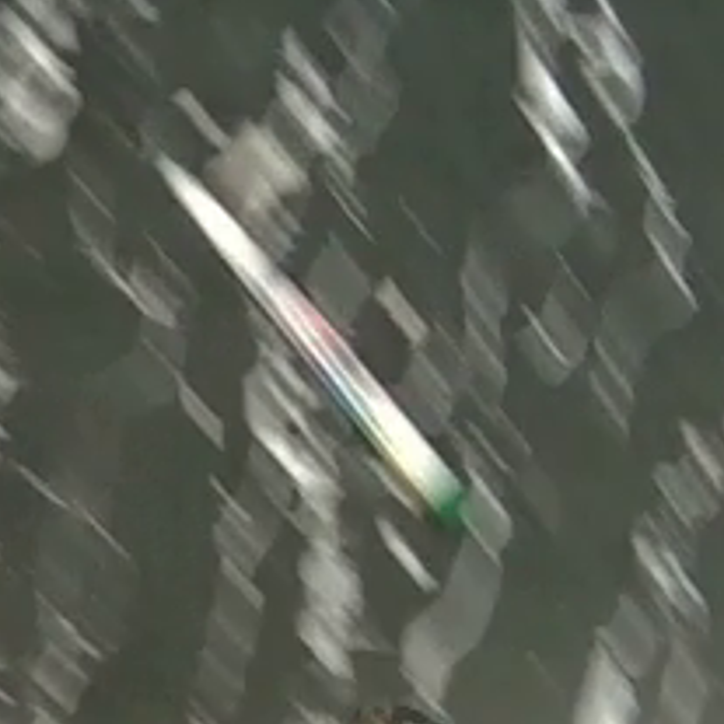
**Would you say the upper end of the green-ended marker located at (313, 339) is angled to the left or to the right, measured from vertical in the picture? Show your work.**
Ends: upper (163, 158); lower (464, 522)
Result: Left.

